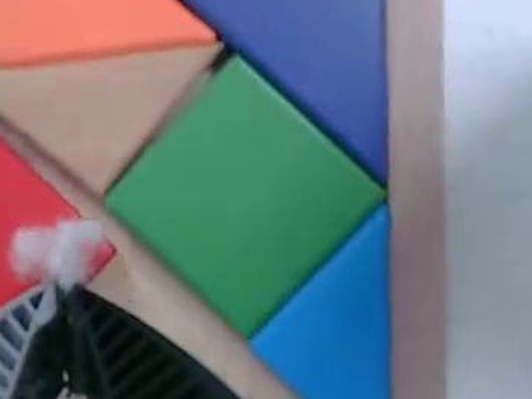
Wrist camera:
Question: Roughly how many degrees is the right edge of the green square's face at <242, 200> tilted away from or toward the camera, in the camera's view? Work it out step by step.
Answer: Normal (right, down, forward): x=0.12, y=0.12, z=-0.99
Result: 5° away

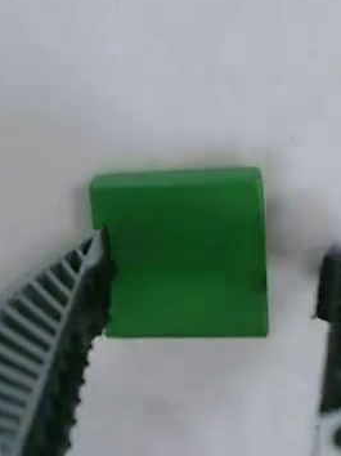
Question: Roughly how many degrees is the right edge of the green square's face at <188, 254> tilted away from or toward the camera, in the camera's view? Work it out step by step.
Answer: Normal (right, down, forward): x=-0.07, y=0.37, z=-0.93
Result: 3° toward

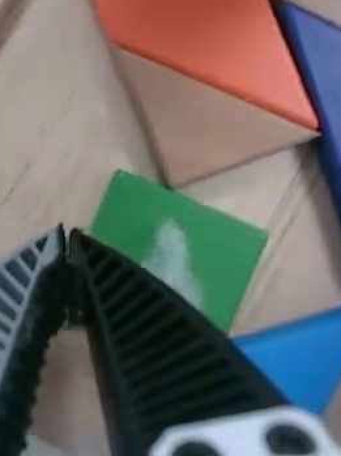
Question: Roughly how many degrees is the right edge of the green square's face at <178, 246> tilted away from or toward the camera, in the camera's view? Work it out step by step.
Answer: Normal (right, down, forward): x=0.03, y=0.08, z=-1.00
Result: 2° away

